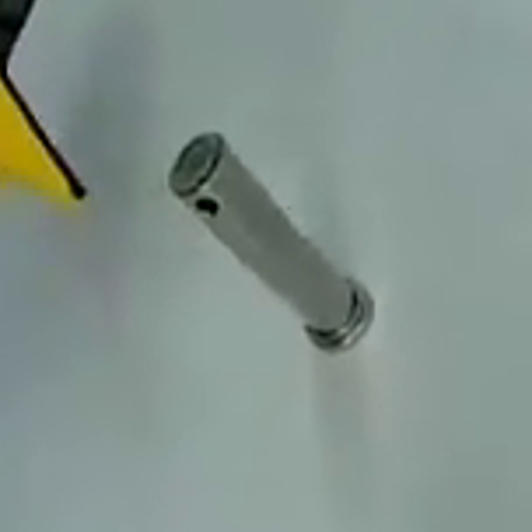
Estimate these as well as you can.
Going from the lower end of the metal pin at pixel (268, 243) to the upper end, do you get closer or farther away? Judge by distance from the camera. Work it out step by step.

Ends: upper (182, 149); lower (360, 333)
Axis, lower to upper (right, down, forward): x=-0.54, y=-0.47, z=-0.69
Result: Closer

